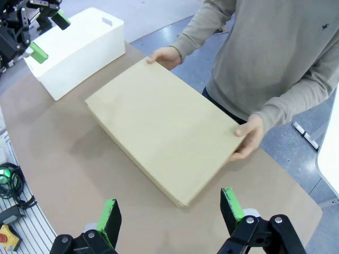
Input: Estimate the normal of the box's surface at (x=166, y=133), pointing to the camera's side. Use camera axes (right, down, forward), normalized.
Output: [0.02, -0.46, -0.89]
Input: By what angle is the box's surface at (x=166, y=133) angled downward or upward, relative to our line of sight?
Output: up by 26°
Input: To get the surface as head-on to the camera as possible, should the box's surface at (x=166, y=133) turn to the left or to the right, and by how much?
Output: 0°
